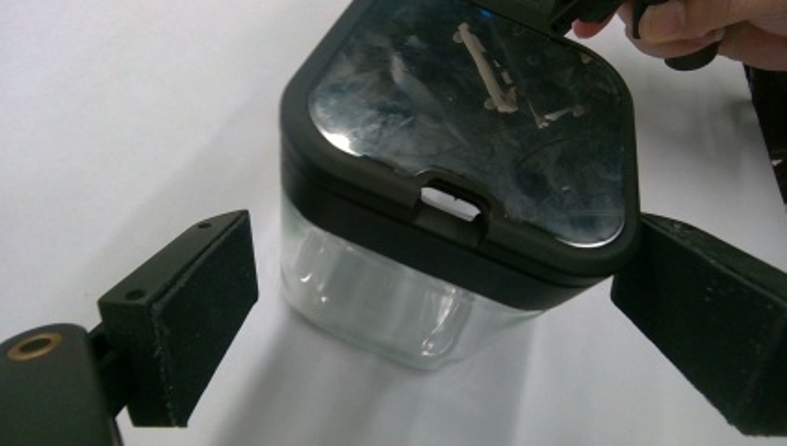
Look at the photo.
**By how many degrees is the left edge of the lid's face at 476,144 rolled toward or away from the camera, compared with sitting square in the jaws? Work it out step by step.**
Normal (right, down, forward): (0.21, -0.51, -0.84)
Line between the fingertips: (1.00, 0.00, 0.00)
Result: Toward by 12°

